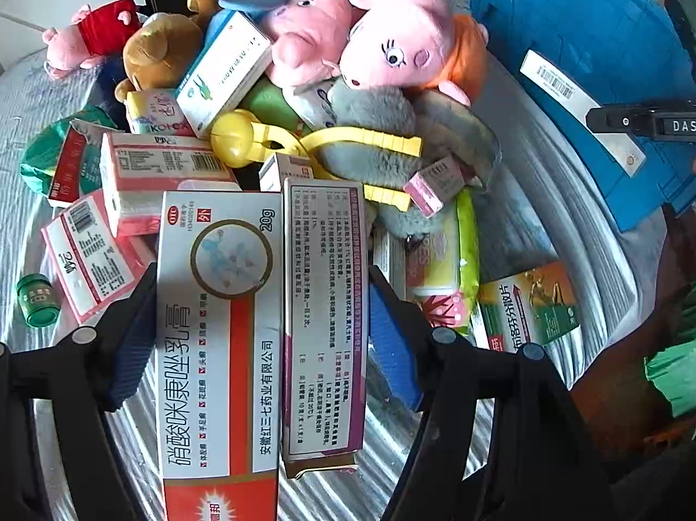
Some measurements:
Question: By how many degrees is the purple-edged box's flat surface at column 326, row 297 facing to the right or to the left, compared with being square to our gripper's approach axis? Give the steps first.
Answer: Normal (right, down, forward): (0.34, -0.09, -0.94)
Fingers: (-0.25, -0.47, 0.85)
Result: 5° right

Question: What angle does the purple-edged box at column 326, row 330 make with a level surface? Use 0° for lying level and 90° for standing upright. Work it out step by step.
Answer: Ends: upper column 323, row 177; lower column 319, row 479
Axis, lower to upper (right, down, forward): (-0.04, -0.99, 0.10)
Up: (0.18, -0.37, -0.91)
Result: 15°

